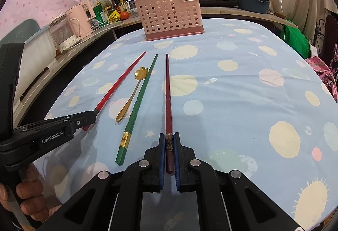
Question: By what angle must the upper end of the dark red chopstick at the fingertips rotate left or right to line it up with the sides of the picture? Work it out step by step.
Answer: Ends: upper (166, 53); lower (170, 174)
Result: Turn it 2 deg right

